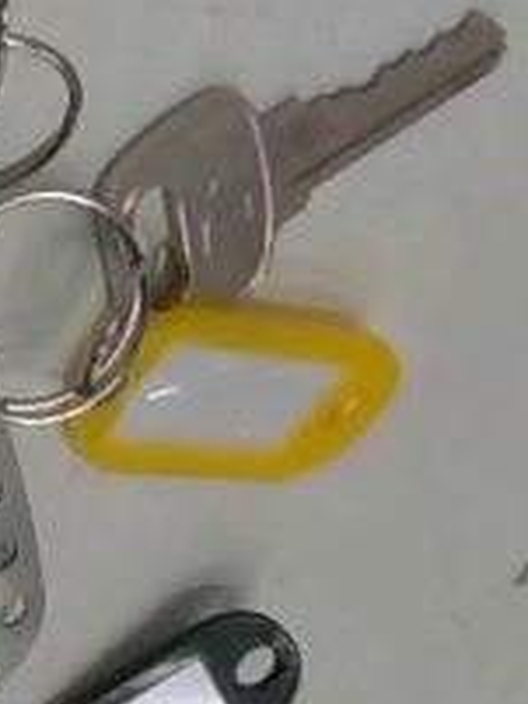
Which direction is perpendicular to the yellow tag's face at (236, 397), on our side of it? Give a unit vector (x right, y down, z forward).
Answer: (0.63, 0.54, -0.56)
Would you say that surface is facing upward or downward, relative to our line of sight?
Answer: Down.
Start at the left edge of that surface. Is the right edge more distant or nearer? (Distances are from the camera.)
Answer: More distant.
